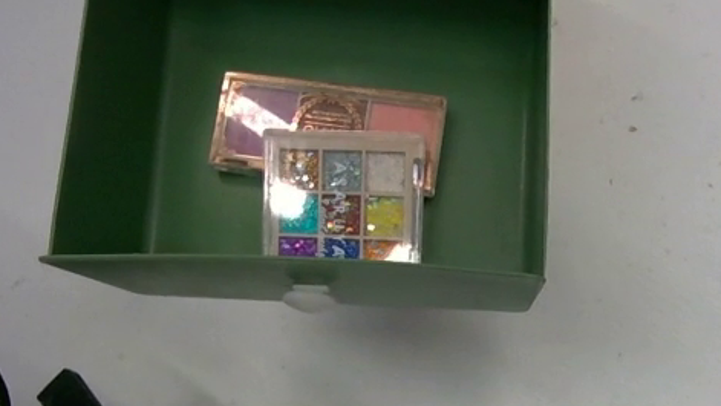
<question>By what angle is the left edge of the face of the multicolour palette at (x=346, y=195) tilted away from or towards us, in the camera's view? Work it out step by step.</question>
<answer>Normal (right, down, forward): [-0.18, -0.20, -0.96]
Result: away by 12°</answer>
